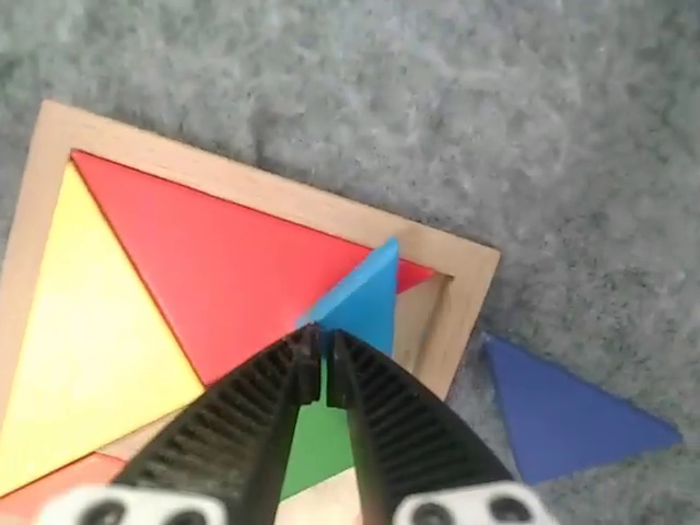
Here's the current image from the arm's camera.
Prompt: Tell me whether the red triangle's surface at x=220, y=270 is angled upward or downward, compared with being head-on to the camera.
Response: down

